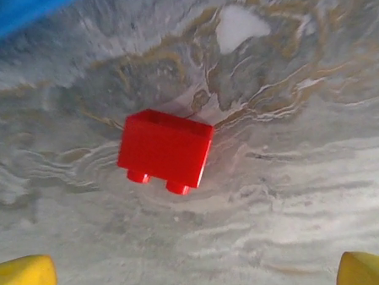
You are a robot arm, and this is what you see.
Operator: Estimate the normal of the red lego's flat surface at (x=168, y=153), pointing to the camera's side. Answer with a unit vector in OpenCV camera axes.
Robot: (-0.14, 0.21, -0.97)
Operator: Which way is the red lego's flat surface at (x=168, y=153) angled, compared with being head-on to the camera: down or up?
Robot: Down.
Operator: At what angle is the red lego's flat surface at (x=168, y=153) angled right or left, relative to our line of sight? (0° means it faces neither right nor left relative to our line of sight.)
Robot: 12 degrees left.
